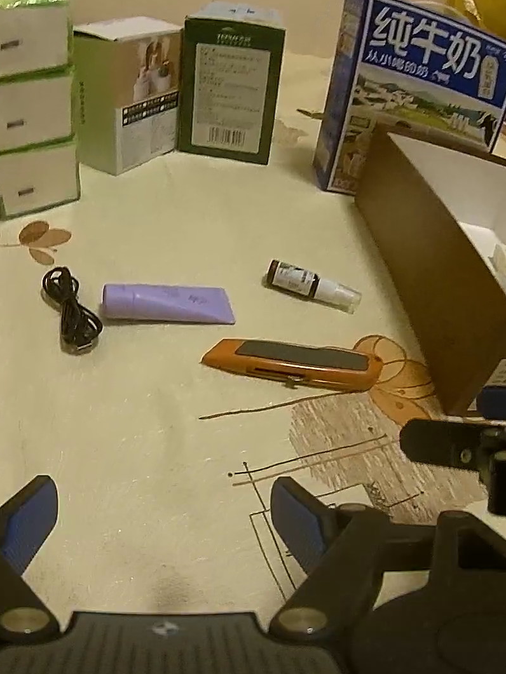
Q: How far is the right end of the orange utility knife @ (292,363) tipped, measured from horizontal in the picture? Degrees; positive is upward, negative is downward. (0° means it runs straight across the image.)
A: -8
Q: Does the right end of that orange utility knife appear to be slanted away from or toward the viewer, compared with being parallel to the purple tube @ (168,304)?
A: Toward the viewer
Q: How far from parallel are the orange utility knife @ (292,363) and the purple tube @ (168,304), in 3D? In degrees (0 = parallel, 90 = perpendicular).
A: 23 deg
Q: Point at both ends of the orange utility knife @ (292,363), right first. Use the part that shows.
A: (381,376) and (202,350)
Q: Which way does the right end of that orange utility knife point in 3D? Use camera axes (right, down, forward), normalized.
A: [0.99, 0.14, 0.07]
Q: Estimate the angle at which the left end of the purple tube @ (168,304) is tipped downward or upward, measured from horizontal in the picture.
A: 3 deg upward
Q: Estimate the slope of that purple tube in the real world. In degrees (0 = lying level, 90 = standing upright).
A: 11 deg
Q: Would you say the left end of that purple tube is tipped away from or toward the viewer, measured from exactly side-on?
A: Toward the viewer
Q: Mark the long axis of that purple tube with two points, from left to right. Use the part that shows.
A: (101,300) and (235,308)
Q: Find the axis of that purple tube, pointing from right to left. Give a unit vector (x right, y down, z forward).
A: [-0.89, -0.04, -0.45]
